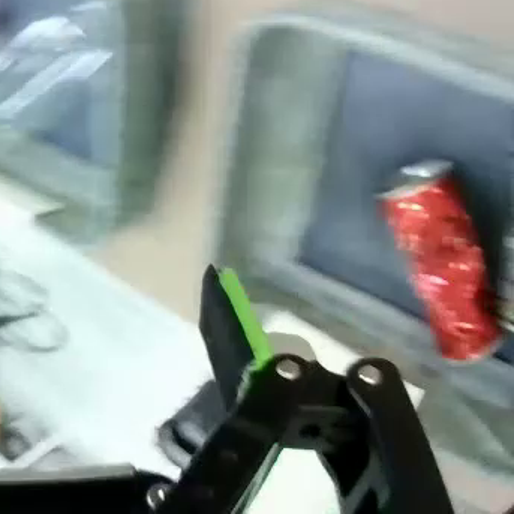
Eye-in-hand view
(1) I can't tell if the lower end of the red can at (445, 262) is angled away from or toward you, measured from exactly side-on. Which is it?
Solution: Away.
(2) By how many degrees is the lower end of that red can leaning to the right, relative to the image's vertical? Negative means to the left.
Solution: 18
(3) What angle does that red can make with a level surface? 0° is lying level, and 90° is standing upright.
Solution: 1°.
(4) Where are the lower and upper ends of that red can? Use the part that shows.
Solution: (473, 361) and (409, 165)
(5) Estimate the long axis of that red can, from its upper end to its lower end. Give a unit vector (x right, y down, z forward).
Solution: (0.42, 0.88, 0.22)
